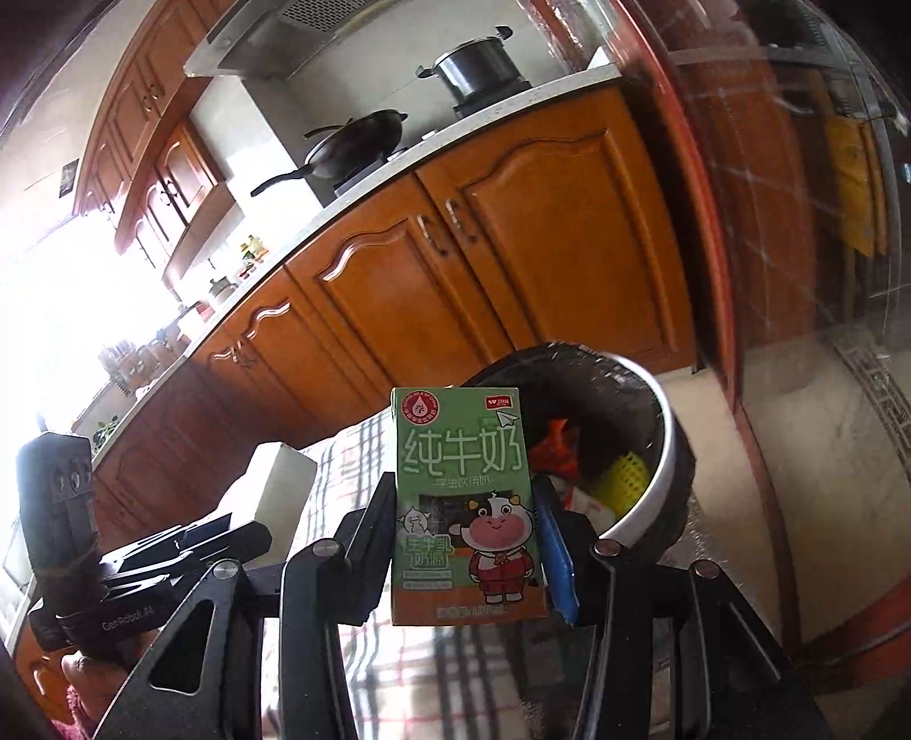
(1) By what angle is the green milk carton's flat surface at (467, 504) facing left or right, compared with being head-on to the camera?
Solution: Right by 6°
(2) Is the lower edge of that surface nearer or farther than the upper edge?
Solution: Nearer
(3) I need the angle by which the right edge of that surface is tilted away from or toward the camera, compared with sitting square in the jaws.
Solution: Away by 4°
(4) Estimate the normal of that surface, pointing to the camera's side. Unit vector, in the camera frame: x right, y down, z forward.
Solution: x=0.07, y=-0.51, z=-0.86
